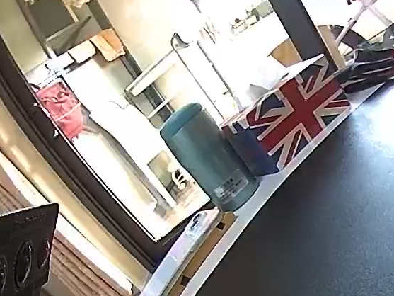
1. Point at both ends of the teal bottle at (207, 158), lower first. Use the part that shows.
(242, 205) and (174, 111)
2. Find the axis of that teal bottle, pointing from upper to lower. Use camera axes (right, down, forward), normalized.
x=0.62, y=0.78, z=0.12
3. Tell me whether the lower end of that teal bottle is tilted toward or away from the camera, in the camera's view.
away
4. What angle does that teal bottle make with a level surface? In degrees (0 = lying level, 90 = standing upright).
88°
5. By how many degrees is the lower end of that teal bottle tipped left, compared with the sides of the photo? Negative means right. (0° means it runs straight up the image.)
-36
